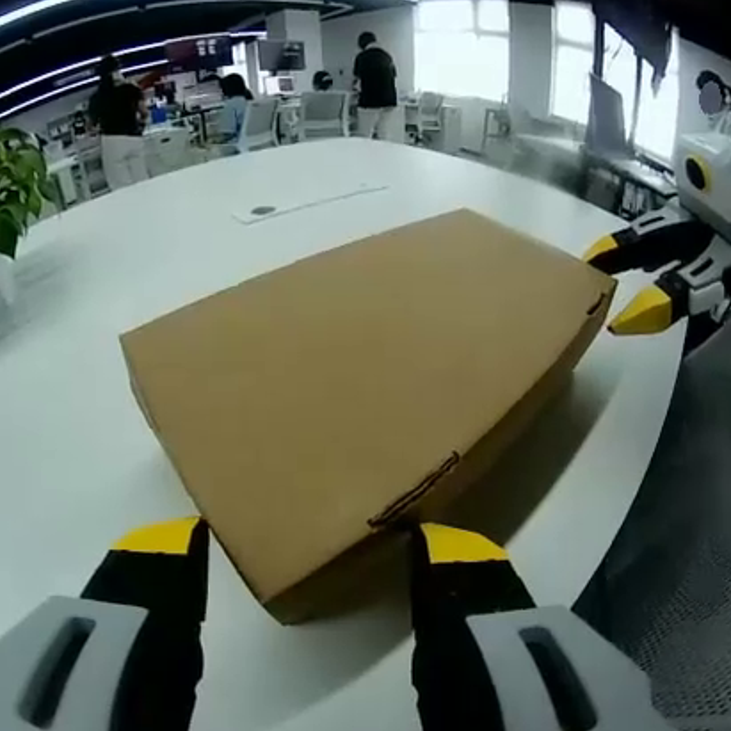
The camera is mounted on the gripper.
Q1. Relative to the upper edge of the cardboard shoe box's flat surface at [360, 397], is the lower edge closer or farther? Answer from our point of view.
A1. closer

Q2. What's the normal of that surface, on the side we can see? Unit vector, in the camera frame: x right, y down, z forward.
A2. (0.05, -0.72, -0.69)

